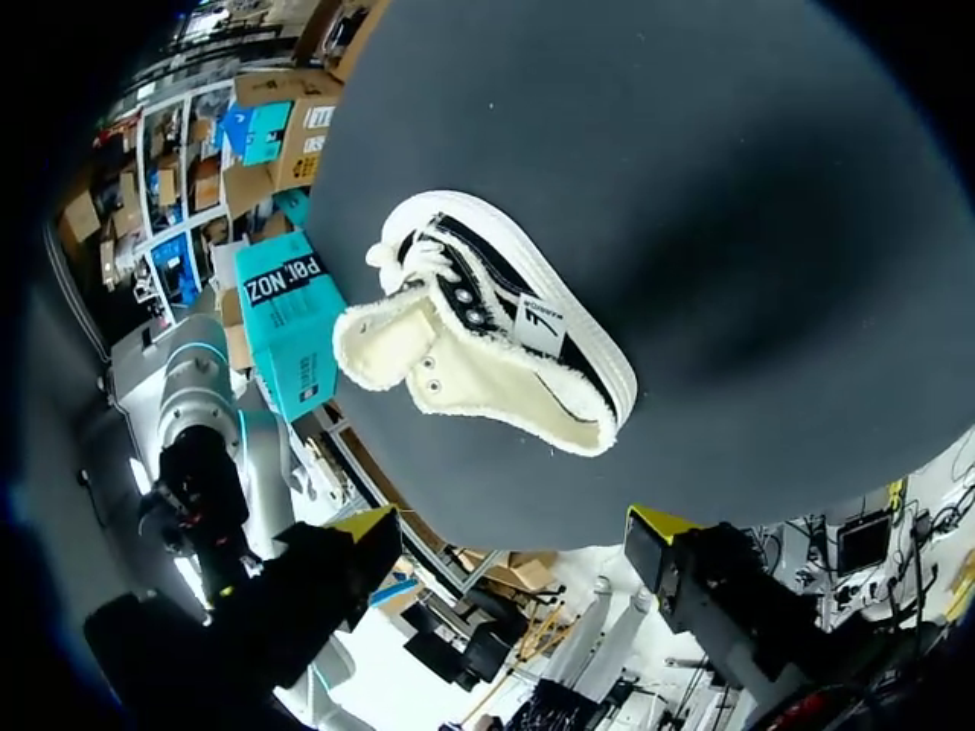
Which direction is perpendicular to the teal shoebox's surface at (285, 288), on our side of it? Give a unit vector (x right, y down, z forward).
(0.49, -0.47, -0.73)

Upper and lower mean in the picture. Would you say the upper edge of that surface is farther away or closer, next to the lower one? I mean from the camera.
farther away

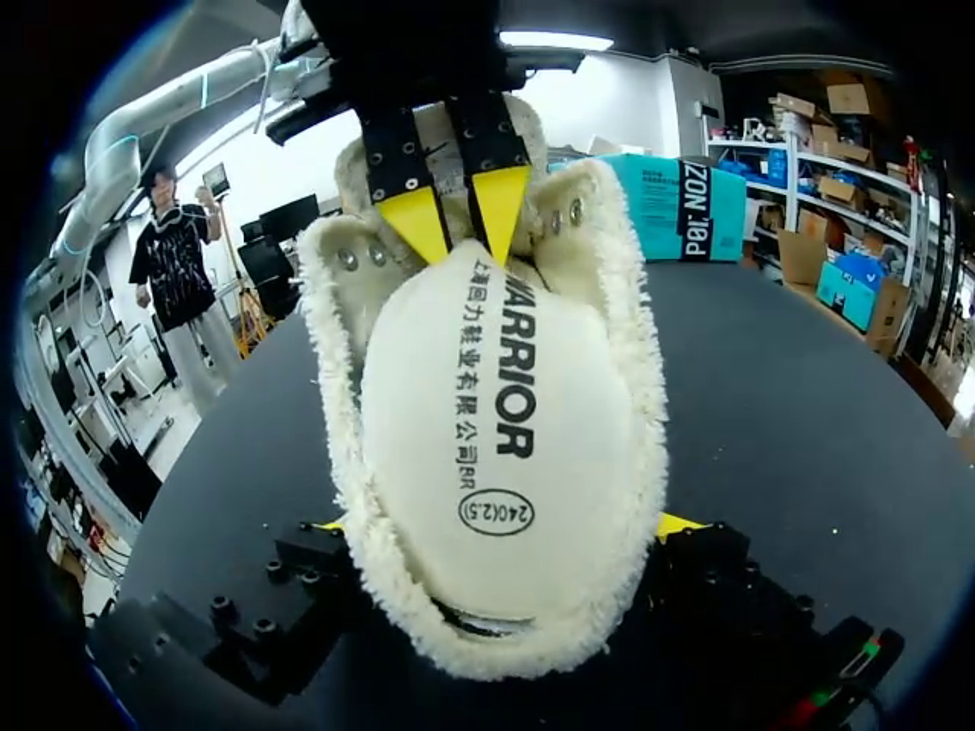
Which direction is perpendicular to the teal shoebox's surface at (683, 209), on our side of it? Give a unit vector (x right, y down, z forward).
(0.10, 0.54, -0.84)

